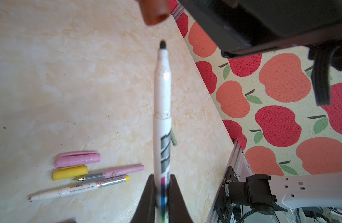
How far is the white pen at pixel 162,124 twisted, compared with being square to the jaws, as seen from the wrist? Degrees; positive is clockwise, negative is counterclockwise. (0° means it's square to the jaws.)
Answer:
0
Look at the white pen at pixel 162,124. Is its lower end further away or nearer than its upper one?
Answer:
Further away.
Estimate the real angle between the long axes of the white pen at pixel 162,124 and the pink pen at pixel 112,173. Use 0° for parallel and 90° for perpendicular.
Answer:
71°.
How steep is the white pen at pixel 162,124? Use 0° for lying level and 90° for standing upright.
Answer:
33°.
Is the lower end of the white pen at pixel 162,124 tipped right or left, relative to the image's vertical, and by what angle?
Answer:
0°.
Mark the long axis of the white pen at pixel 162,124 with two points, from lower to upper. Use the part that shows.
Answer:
161,222 and 162,40
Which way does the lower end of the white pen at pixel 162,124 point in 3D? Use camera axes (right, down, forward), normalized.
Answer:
x=-0.03, y=0.94, z=0.33
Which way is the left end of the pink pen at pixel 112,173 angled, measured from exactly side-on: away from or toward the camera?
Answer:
Toward.
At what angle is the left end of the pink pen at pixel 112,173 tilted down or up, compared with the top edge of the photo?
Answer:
12° down.
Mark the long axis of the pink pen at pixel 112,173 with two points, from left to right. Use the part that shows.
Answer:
73,181 and 144,166
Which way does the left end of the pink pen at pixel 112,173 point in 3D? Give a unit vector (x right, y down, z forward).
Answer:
x=-0.69, y=-0.11, z=-0.72
